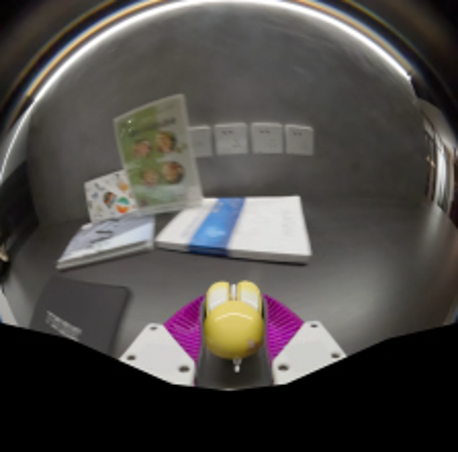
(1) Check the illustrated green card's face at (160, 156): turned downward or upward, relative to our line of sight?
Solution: Downward.
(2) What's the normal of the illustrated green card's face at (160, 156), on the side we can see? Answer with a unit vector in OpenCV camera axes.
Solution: (-0.02, 0.50, -0.87)
